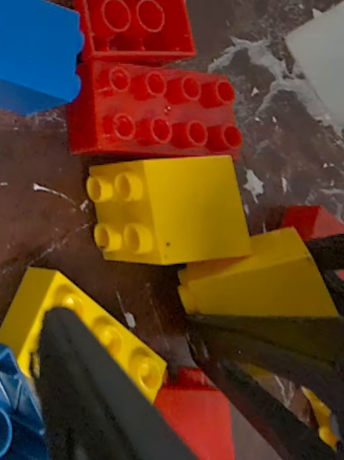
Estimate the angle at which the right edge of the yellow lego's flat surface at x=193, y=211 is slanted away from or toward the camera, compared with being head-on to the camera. 42 degrees away from the camera
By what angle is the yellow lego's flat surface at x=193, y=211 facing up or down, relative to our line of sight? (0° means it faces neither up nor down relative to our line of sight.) 6 degrees up
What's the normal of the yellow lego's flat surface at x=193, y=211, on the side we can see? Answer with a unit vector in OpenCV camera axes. (0.65, -0.05, -0.76)
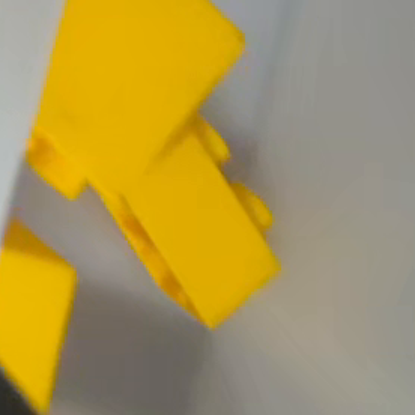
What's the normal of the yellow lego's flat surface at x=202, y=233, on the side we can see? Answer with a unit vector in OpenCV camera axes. (0.56, 0.34, -0.76)
